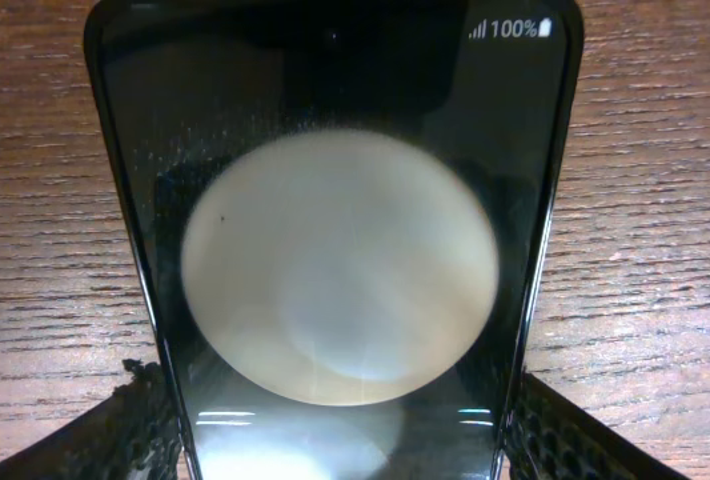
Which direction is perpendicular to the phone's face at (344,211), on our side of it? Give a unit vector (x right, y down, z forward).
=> (0.00, 0.36, -0.93)
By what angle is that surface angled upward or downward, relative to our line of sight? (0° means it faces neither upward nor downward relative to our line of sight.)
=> downward by 17°
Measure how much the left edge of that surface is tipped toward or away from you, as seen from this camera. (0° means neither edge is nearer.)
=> away from me by 1°
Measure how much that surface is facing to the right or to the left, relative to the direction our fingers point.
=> 0°
